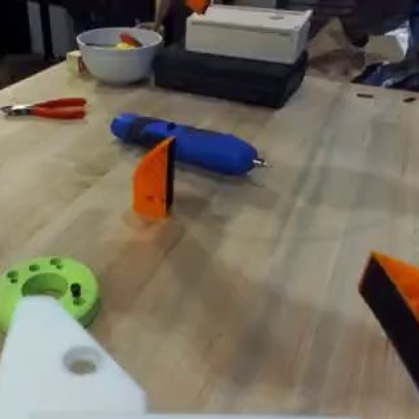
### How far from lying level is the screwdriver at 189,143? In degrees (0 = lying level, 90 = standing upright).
1 deg.

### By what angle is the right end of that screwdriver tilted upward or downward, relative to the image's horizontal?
Downward by 16 deg.

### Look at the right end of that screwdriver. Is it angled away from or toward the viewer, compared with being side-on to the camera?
Toward the viewer.

